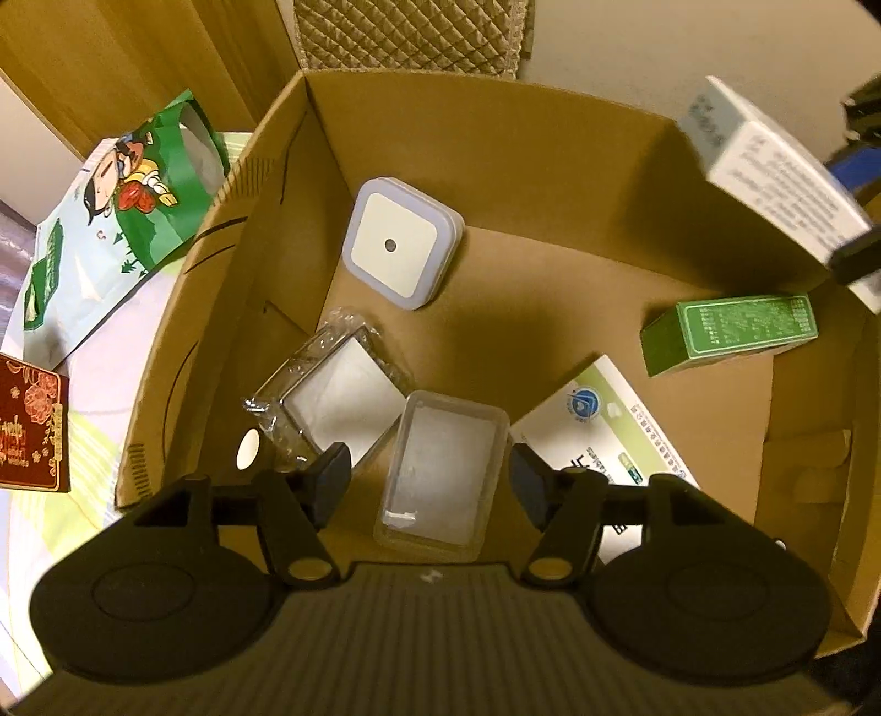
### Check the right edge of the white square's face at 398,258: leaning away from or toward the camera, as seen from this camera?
Toward the camera.

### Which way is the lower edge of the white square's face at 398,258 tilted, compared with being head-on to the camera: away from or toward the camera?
Away from the camera.

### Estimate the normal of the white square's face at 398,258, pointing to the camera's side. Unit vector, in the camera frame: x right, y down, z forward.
x=-0.33, y=0.48, z=-0.81

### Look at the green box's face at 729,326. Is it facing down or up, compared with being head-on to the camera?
Up.

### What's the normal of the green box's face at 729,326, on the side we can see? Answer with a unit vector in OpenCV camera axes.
x=-0.08, y=-0.19, z=-0.98

